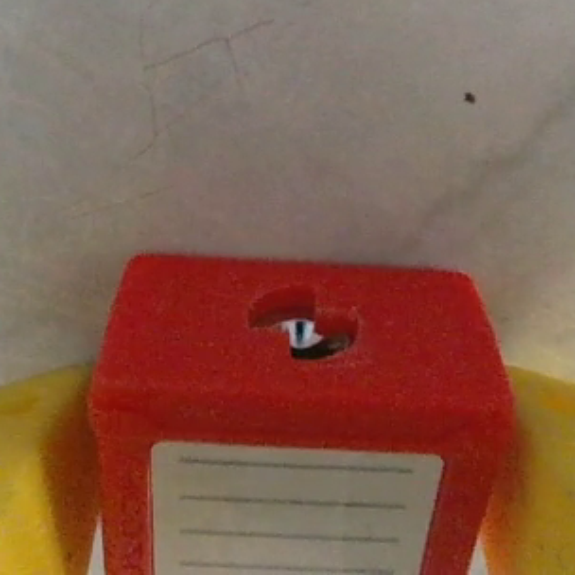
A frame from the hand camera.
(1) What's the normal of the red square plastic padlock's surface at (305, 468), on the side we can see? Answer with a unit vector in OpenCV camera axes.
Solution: x=0.02, y=0.59, z=-0.81
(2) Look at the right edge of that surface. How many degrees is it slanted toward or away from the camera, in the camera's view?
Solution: Away from the camera by 3 deg
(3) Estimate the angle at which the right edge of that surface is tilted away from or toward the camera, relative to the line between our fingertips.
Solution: 0 deg
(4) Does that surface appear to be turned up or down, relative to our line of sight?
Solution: Down
